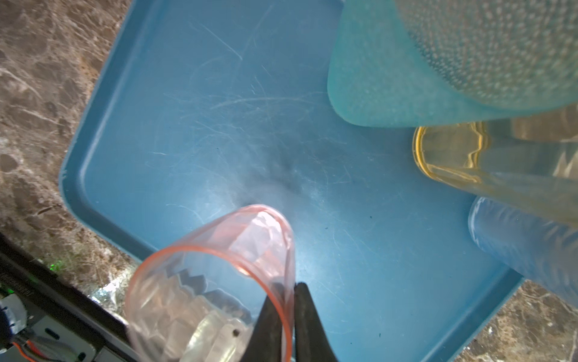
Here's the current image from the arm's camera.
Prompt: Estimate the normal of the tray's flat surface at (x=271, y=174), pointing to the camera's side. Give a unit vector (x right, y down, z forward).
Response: [-0.02, 0.18, -0.98]

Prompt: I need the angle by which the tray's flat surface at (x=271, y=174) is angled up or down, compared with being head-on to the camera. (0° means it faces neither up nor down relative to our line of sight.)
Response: Down by 9 degrees.

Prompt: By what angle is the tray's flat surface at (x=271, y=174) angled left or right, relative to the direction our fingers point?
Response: Left by 2 degrees.

